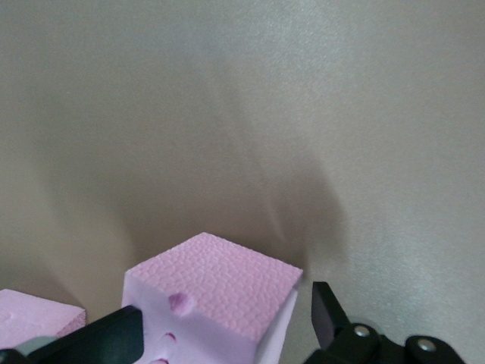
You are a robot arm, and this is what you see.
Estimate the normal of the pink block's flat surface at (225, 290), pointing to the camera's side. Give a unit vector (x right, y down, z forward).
(0.14, -0.93, -0.33)
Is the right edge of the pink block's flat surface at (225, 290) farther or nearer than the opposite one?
farther
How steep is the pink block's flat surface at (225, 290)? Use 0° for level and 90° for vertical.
80 degrees
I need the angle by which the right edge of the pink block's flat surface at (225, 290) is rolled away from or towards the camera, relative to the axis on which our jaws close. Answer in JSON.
{"direction": "away", "degrees": 9}
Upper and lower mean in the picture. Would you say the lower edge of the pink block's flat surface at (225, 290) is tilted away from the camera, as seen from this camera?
nope
